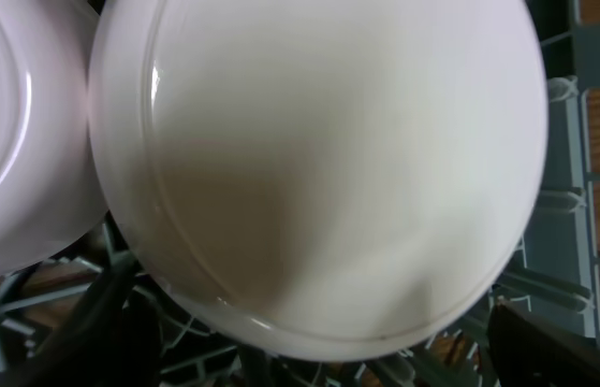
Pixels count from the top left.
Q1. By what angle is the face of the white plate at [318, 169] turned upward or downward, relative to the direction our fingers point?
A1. 20° up

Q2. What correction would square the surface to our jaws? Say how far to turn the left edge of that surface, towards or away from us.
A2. Turn it 20° away from us

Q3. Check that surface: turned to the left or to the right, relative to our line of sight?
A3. Right

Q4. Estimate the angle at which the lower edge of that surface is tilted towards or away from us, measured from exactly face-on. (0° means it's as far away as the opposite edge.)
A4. 1° away

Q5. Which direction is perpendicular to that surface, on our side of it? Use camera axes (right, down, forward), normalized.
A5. (0.27, 0.08, -0.96)

